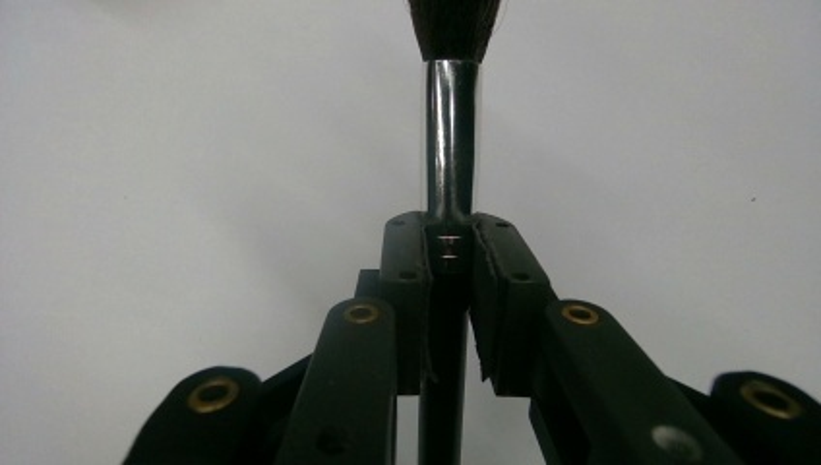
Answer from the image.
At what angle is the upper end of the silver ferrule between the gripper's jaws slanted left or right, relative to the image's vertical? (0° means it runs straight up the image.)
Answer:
1 degree right
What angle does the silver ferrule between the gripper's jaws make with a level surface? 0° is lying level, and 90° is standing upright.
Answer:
35 degrees
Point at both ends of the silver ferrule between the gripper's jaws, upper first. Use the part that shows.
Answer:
(452, 60) and (450, 221)
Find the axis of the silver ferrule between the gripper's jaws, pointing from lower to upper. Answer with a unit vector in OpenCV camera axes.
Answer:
(-0.01, -0.98, -0.22)
